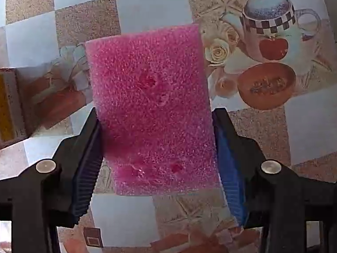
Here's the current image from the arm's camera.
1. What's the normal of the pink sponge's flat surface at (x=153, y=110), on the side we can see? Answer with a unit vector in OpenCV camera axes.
x=-0.06, y=0.26, z=-0.96
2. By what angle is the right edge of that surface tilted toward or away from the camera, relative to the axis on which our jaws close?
5° toward.
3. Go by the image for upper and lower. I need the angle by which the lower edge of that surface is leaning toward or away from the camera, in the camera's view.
12° away.
